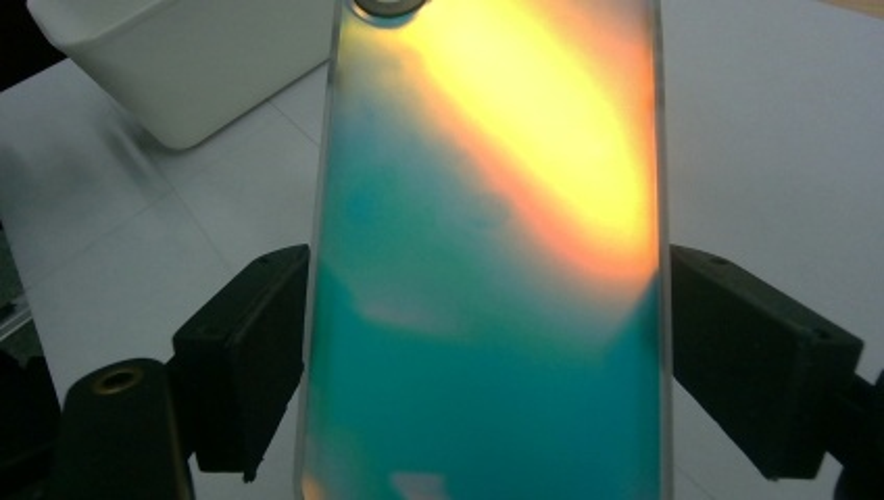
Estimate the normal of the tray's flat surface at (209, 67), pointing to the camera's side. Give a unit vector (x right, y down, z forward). (0.62, 0.66, -0.42)
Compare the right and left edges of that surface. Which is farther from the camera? Right
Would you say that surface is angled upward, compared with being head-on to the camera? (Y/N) N
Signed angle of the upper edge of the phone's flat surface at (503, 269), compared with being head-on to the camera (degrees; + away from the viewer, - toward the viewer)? 3
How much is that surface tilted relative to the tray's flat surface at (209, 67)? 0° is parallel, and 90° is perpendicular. 72°
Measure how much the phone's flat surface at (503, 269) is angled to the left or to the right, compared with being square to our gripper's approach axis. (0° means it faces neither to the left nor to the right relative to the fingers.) 4° left
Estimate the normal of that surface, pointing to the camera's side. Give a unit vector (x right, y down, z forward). (-0.06, -0.10, -0.99)
